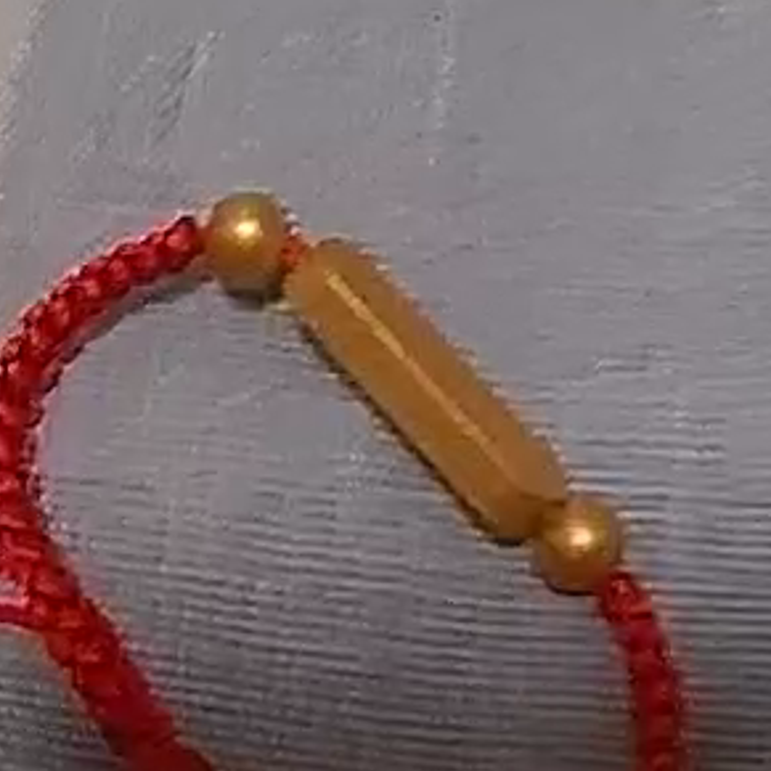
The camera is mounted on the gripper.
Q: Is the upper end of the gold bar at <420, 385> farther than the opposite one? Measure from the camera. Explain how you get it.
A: Ends: upper <293, 247>; lower <548, 520>
Axis, lower to upper (right, down, forward): (-0.67, -0.73, 0.15)
Result: Yes
